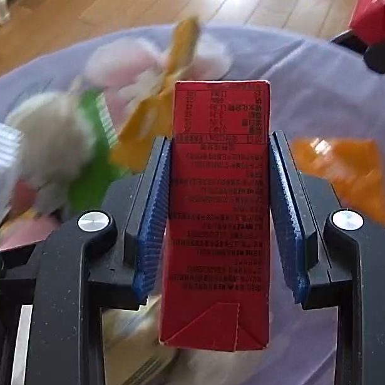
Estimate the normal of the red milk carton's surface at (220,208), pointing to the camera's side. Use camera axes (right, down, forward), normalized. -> (-0.16, -0.06, -0.99)
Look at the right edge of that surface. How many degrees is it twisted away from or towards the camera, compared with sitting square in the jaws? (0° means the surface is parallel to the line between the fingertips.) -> towards by 7 degrees
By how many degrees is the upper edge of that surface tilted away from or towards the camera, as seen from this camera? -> away by 1 degree
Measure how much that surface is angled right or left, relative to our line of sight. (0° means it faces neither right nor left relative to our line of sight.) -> left by 5 degrees
